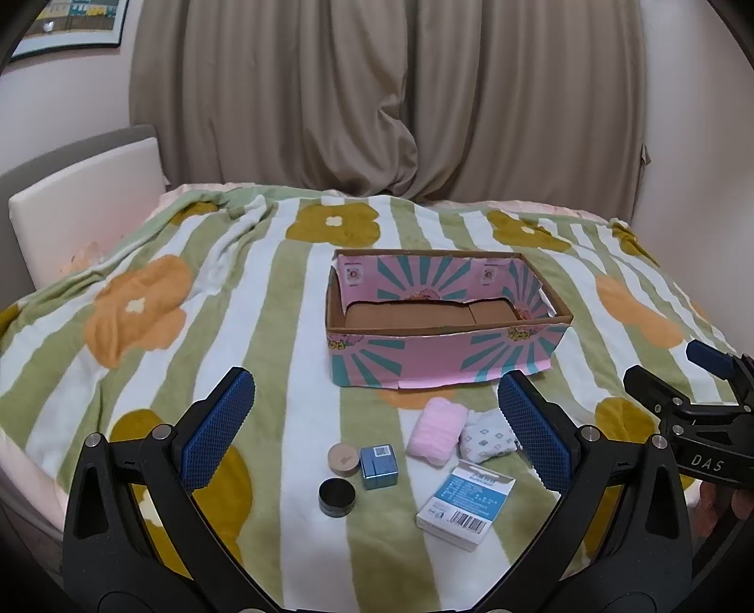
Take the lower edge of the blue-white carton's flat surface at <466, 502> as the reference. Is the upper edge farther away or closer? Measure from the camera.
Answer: farther away
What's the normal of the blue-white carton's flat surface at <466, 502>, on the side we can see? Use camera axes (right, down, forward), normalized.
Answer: (-0.11, -0.88, -0.46)
